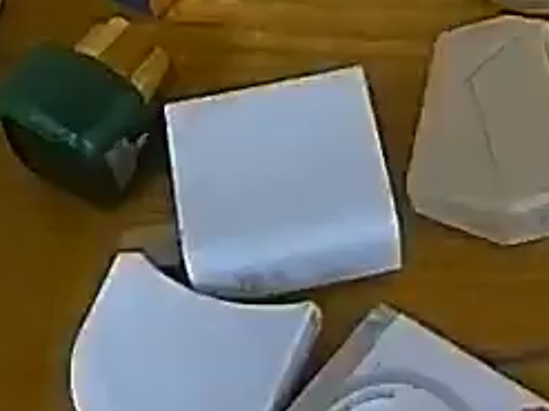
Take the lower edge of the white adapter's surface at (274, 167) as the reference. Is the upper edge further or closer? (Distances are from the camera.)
Further.

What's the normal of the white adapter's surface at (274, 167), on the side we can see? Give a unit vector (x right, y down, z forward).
(-0.11, -0.45, -0.89)

